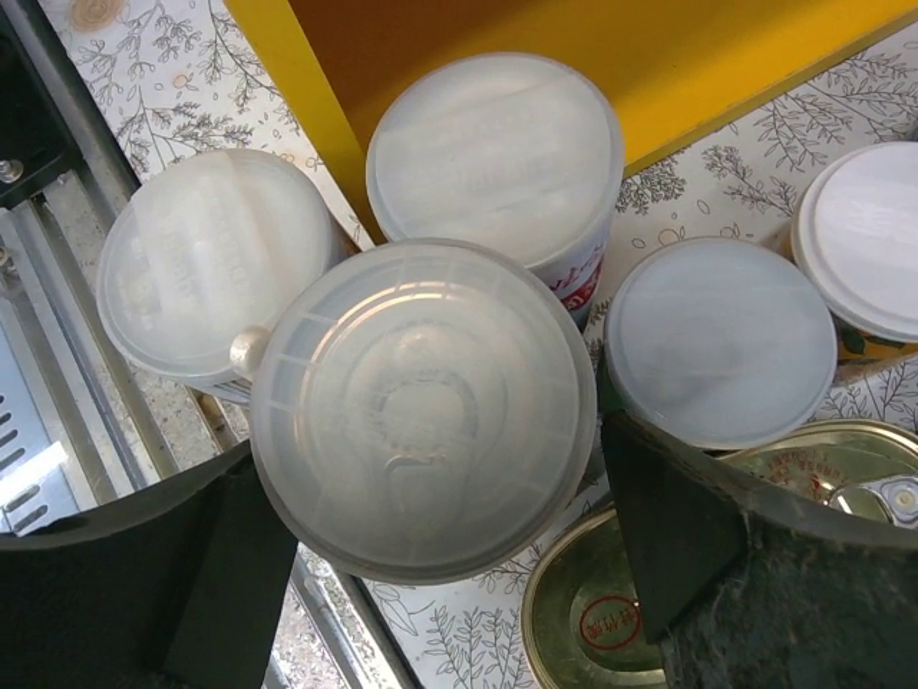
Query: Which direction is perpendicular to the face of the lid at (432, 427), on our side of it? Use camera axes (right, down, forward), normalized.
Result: [-0.07, -0.19, -0.98]
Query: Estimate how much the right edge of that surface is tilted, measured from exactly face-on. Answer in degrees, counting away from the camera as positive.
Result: -7
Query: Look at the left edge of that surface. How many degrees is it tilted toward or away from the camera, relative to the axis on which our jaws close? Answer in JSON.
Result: {"direction": "away", "degrees": 3}
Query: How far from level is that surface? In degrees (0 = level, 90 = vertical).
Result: 8°
